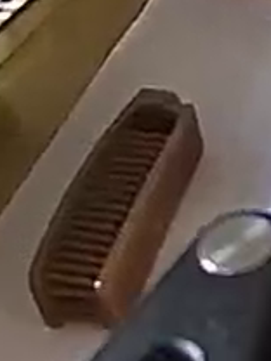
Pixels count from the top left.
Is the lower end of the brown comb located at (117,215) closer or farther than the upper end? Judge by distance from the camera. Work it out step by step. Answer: Ends: lower (68,338); upper (173,93)
Axis, upper to lower (right, down, forward): x=-0.30, y=0.56, z=-0.77
Result: Closer.
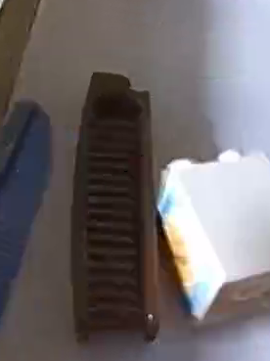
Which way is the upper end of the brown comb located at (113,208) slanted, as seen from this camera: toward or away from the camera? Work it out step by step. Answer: Ends: upper (114,72); lower (114,342)
Axis, lower to upper (right, down, forward): x=-0.02, y=-0.80, z=0.60
Result: Away from the camera.
